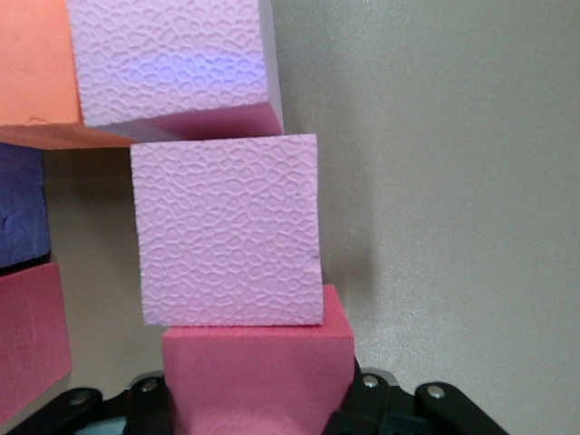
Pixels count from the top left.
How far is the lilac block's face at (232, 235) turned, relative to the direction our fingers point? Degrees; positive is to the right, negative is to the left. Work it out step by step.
Normal (right, down, forward): x=-0.06, y=0.07, z=-1.00
Fingers: x=0.00, y=-0.11, z=0.99
Result: -3
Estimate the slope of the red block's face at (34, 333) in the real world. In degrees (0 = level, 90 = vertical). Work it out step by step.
Normal (right, down, forward): x=0.99, y=-0.09, z=-0.08
Up: x=-0.07, y=0.09, z=-0.99
Result: 90°
